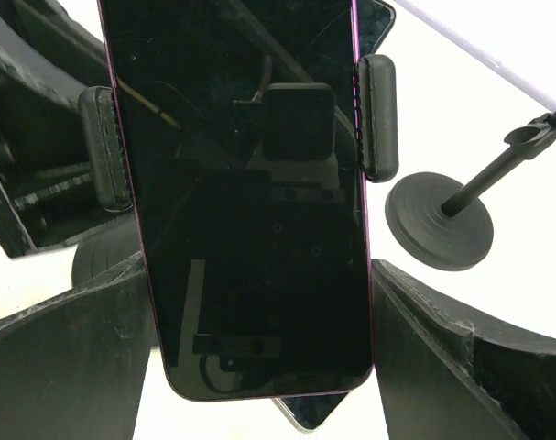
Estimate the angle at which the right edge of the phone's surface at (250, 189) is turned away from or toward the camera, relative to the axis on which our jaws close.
1 degree away from the camera.
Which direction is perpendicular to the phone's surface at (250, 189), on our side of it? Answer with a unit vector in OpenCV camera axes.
[0.05, 0.21, -0.98]
